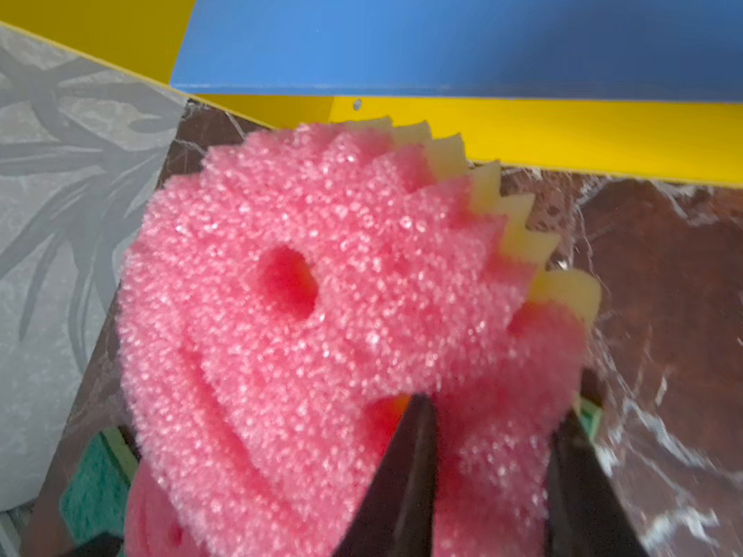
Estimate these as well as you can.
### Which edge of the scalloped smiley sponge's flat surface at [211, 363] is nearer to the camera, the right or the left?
the right edge

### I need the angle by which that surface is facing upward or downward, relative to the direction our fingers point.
upward by 28°

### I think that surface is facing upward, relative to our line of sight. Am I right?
no

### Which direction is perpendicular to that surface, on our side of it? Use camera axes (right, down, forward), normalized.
(-0.54, 0.21, -0.82)

